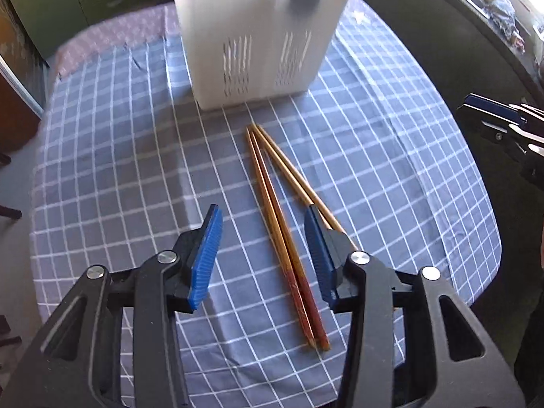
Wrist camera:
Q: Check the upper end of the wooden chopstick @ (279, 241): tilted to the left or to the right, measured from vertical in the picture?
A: To the left
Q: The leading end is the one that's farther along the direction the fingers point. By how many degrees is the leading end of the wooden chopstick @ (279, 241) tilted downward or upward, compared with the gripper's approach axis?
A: Upward by 50°
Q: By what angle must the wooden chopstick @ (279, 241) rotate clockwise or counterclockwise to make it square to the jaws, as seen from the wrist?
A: Turn it clockwise by 20°
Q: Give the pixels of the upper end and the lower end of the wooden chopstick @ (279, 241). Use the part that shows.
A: (246, 130) and (313, 349)
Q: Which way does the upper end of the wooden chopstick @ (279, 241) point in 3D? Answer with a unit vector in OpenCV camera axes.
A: x=-0.28, y=-0.94, z=0.19
